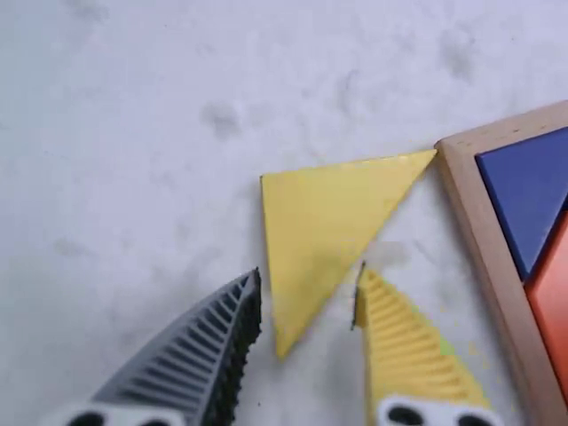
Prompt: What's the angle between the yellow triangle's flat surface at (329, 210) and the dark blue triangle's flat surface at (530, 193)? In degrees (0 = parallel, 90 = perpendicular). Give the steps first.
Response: Normal (right, down, forward): x=-0.07, y=-0.24, z=-0.97
Other normal: x=-0.06, y=-0.17, z=-0.98
Result: 4 degrees

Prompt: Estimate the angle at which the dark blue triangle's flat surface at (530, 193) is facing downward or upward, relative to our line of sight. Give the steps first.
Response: Normal (right, down, forward): x=-0.06, y=-0.17, z=-0.98
Result: 14 degrees up

